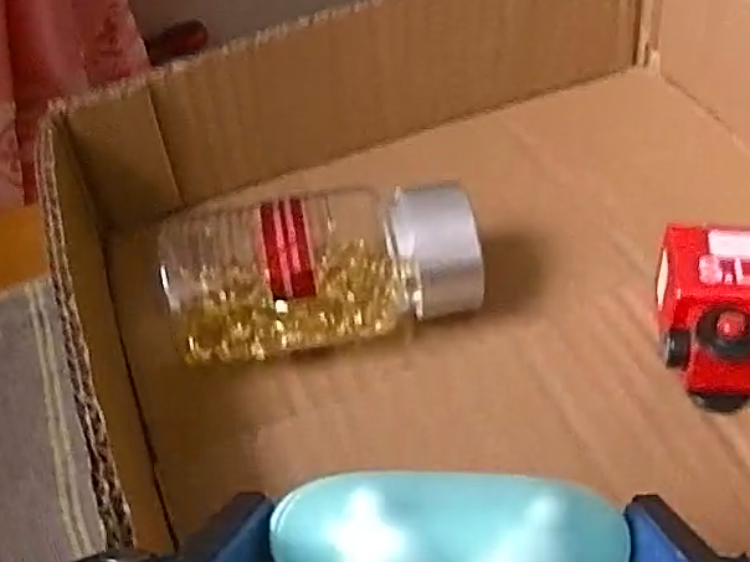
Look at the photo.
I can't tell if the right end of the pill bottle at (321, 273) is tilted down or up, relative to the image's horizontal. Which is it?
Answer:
Up
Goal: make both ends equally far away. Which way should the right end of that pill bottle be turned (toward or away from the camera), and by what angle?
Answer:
Turn it 1 deg toward the camera
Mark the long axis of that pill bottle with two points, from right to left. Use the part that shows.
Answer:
(480, 249) and (162, 297)
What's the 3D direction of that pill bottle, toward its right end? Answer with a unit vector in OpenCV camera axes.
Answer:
(0.99, -0.15, 0.07)
